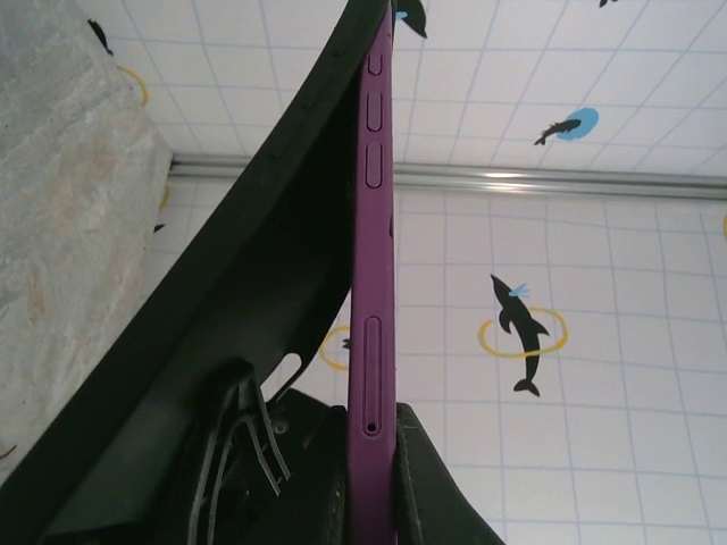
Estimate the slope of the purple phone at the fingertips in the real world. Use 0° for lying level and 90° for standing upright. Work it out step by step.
Ends: lower <370, 544>; upper <375, 7>
Axis, upper to lower (right, down, forward): x=-0.02, y=0.93, z=-0.37
Up: x=1.00, y=0.05, z=-0.01
Result: 2 deg
